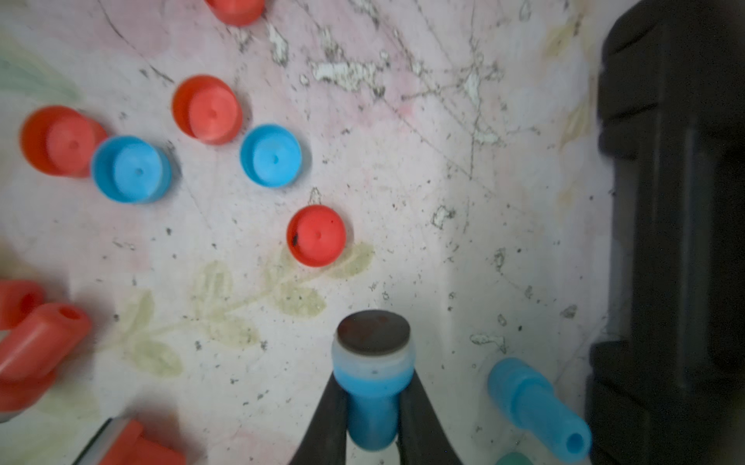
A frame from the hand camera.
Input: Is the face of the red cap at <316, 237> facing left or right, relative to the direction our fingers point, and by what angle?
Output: 8 degrees right.
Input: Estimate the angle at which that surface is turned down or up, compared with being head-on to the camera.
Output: 2 degrees down.
